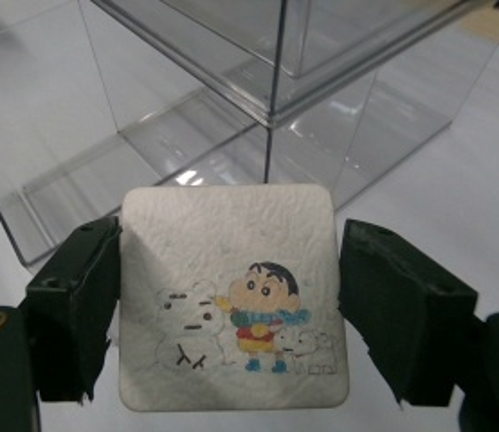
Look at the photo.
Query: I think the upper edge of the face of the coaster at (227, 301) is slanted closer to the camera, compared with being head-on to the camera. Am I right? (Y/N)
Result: N
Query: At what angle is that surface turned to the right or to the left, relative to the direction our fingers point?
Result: To the left by 5°
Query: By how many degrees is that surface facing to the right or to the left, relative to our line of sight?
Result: To the right by 2°
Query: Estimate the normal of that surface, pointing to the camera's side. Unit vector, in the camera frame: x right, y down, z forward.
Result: x=0.08, y=-0.35, z=-0.93
